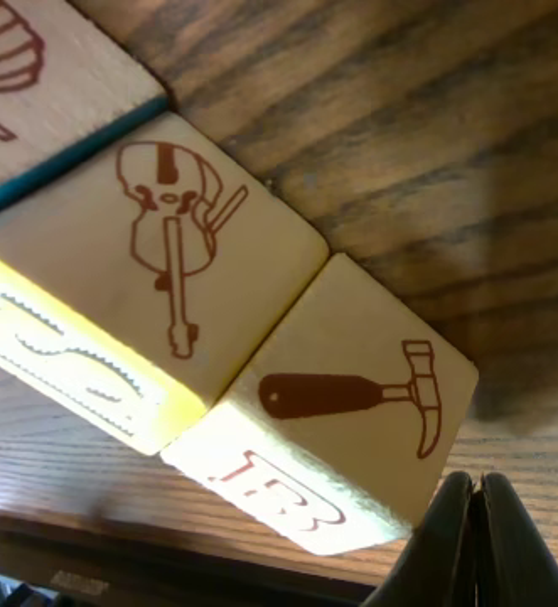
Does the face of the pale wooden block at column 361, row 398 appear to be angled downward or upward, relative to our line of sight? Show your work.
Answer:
Normal (right, down, forward): x=0.28, y=-0.32, z=-0.91
Result: Up.
